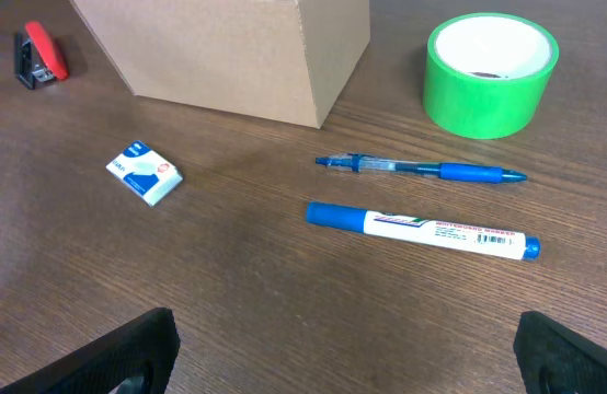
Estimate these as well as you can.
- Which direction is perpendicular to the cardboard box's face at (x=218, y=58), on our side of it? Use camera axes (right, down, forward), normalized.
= x=-0.43, y=0.79, z=-0.44
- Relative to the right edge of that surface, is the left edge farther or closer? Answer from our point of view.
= Farther.
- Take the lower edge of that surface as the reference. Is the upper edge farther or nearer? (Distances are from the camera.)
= Nearer.
